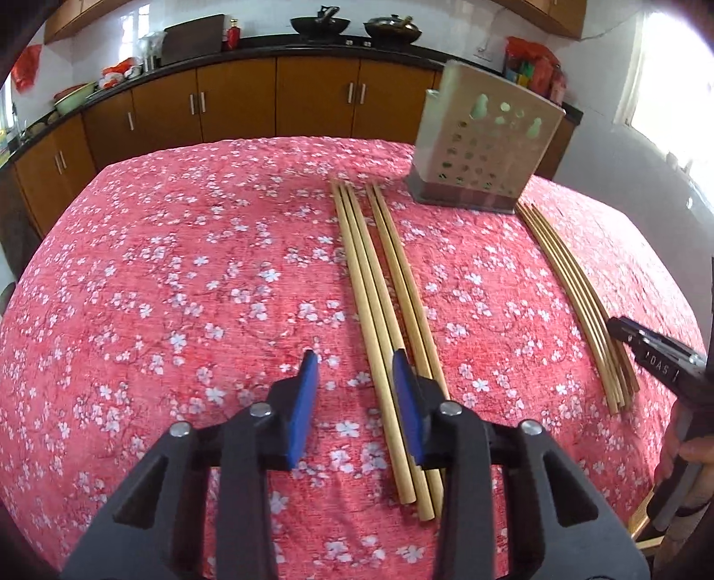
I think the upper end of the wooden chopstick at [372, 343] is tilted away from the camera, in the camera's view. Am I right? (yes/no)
yes
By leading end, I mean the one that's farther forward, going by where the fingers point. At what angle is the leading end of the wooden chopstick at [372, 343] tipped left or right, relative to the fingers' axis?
left by 12°
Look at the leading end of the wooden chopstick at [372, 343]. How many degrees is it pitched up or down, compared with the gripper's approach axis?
up by 36°
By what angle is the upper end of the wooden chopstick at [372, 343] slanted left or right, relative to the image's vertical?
left by 13°
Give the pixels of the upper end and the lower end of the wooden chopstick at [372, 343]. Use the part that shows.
[334, 180] and [408, 503]
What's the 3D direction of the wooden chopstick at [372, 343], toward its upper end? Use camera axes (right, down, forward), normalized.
[-0.17, -0.77, 0.61]
